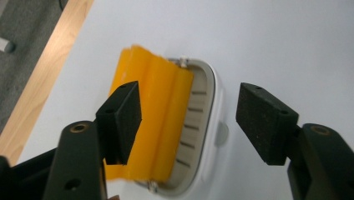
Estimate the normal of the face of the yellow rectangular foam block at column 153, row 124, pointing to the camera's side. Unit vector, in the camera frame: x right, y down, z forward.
[0.59, -0.05, -0.80]
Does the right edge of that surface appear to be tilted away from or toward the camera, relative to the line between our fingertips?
Away from the camera.
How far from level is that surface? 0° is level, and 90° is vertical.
44°.
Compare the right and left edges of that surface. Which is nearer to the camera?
The left edge.
